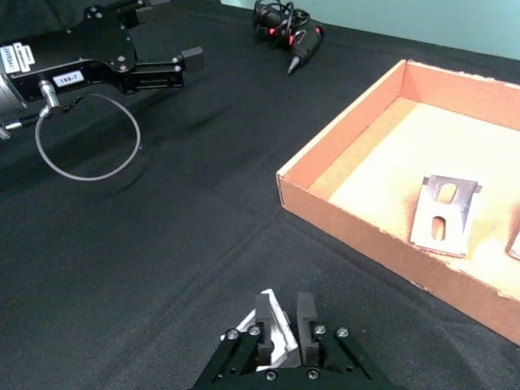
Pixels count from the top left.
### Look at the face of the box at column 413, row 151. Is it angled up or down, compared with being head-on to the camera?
up

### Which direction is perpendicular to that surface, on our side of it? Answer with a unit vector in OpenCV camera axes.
[-0.13, -0.66, -0.74]

